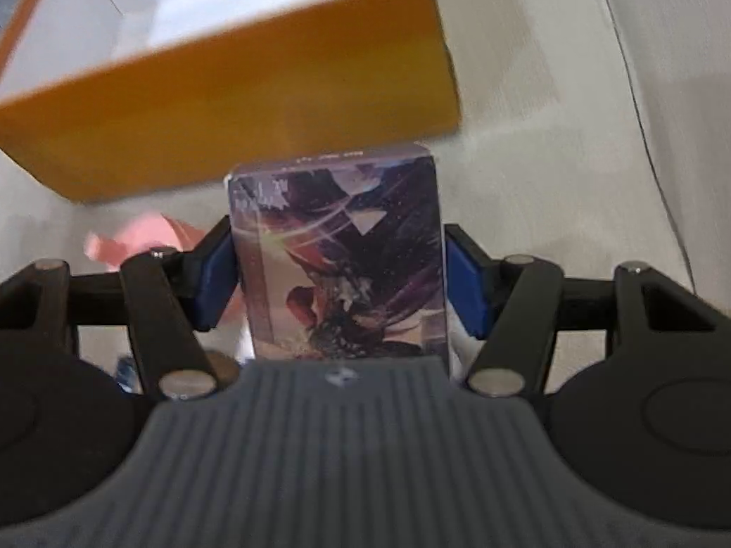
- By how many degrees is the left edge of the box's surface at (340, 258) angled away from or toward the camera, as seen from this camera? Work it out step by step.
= Normal (right, down, forward): [-0.02, 0.20, -0.98]
Result: 4° away
